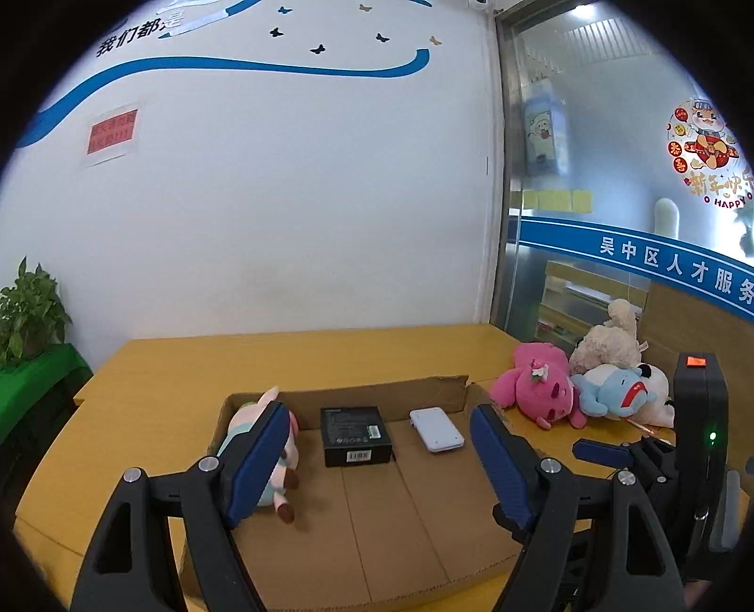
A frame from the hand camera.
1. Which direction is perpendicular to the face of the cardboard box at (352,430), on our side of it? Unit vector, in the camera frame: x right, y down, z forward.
[0.10, -0.95, -0.28]
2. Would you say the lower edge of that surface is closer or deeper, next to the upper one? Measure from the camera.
Closer
